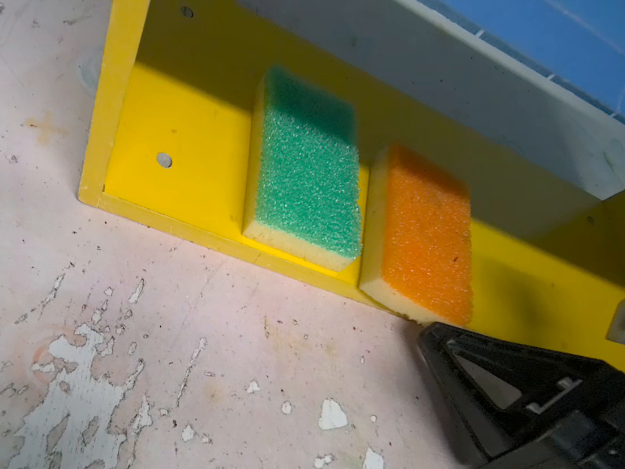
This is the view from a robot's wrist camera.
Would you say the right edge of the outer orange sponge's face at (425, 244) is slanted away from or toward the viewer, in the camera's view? away
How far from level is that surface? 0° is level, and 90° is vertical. 3 degrees
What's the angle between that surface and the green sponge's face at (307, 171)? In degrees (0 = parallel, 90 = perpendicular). 2 degrees
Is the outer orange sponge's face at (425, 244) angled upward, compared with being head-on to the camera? yes
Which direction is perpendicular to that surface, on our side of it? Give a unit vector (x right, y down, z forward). [0.56, -0.52, -0.64]
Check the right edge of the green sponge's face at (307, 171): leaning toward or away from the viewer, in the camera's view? away
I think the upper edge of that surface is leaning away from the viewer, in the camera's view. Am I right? yes
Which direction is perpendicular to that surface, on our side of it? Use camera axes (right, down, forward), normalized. [0.59, -0.51, -0.62]
